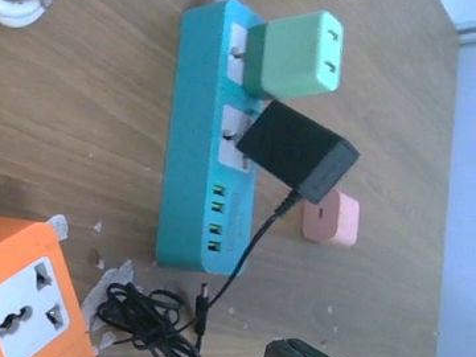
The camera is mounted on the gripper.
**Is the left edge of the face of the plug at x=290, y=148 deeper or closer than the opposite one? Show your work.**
Normal (right, down, forward): [-0.50, -0.33, -0.80]
Result: Deeper

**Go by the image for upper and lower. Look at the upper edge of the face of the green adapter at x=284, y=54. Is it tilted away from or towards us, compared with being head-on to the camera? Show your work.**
Normal (right, down, forward): [-0.50, -0.18, -0.85]
Result: Away

